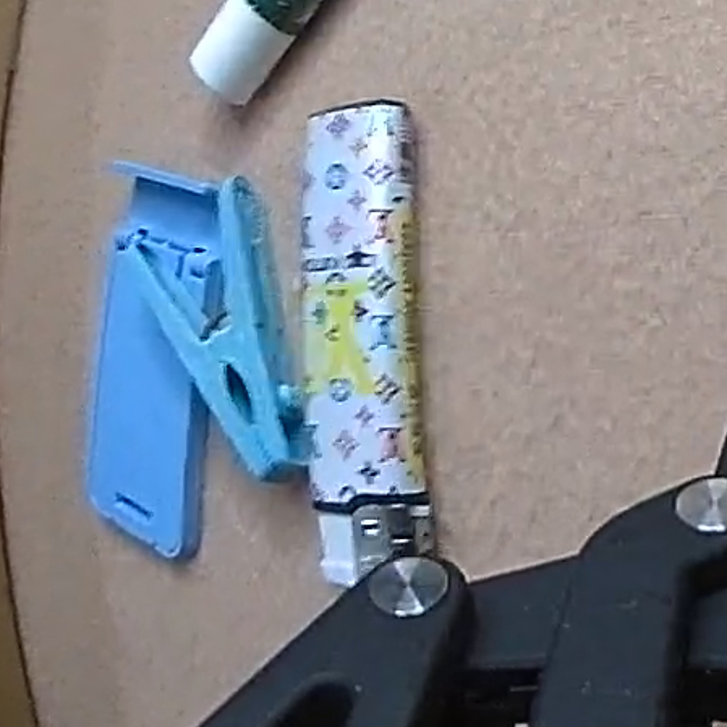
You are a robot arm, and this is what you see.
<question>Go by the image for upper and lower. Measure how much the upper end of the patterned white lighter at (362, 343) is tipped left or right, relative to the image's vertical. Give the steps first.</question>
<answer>Ends: upper (370, 98); lower (377, 586)
Result: left by 1°</answer>
